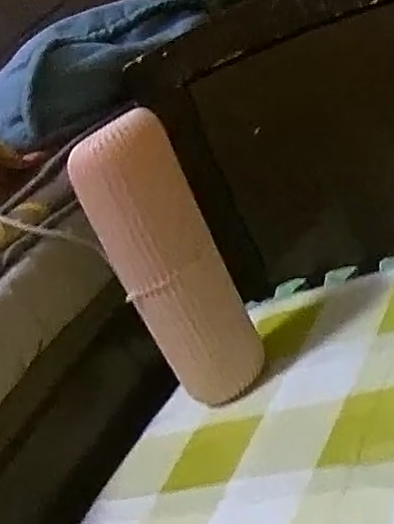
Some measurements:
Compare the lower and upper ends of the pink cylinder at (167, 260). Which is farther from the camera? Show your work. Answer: Ends: lower (239, 394); upper (104, 125)
Axis, upper to lower (right, down, forward): x=0.46, y=0.84, z=0.29
Result: lower
